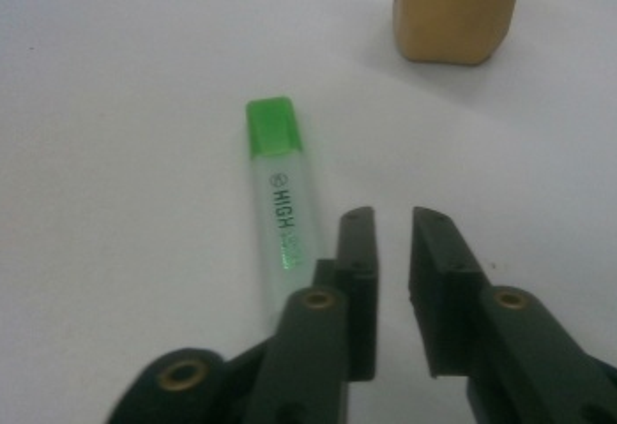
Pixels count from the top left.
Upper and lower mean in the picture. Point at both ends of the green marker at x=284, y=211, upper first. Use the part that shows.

x=271, y=99 and x=296, y=322

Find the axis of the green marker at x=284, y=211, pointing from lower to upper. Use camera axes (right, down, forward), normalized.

x=-0.12, y=-0.83, z=0.54

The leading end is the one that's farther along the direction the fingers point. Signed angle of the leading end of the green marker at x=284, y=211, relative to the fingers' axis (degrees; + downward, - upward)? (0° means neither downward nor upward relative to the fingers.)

-40

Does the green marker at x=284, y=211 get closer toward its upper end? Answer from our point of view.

no

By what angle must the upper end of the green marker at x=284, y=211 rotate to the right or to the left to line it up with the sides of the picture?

turn it right by 6 deg

